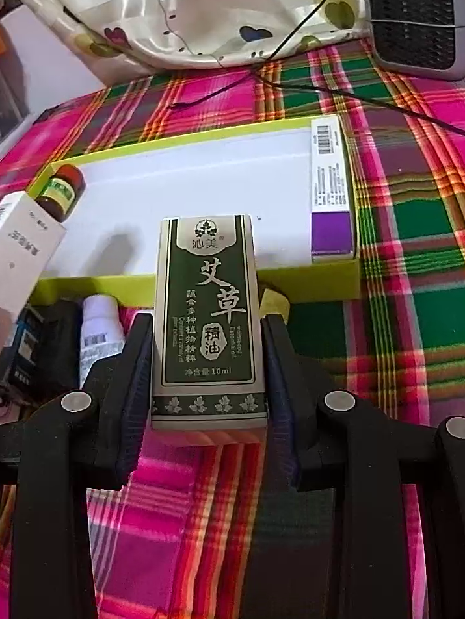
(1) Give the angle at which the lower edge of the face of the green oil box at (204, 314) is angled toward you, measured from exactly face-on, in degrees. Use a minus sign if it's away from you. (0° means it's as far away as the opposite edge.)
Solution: 24
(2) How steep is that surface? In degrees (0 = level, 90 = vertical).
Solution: 16 degrees
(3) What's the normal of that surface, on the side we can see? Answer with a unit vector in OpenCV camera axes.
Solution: (-0.06, -0.41, -0.91)
